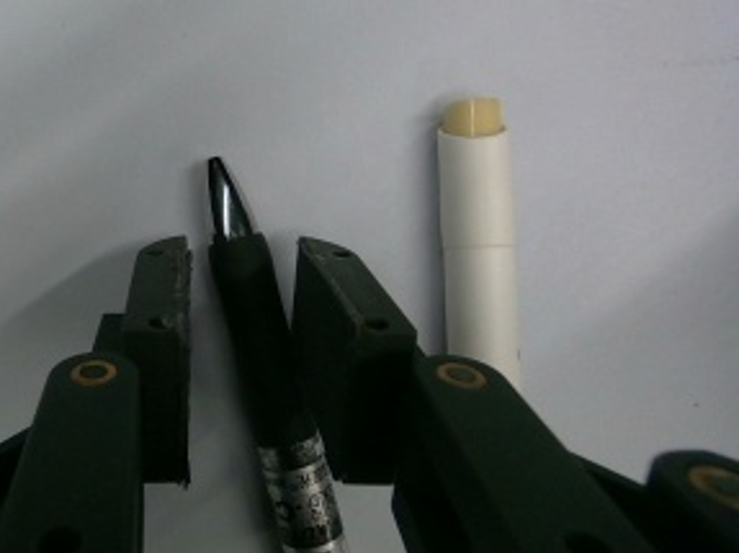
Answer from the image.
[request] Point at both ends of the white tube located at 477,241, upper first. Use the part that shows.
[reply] 467,97 and 486,385
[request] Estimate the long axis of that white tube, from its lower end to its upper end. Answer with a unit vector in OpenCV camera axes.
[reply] [-0.06, -0.99, -0.10]
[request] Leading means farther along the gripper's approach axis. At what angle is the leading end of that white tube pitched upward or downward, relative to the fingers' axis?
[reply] 74 degrees up
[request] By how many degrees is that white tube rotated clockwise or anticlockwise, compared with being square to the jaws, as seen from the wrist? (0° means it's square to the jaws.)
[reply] 5 degrees anticlockwise
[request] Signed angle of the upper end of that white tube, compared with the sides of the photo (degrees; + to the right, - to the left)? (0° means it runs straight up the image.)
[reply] -4
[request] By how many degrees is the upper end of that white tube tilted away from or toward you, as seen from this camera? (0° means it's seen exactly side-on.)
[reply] 3 degrees toward
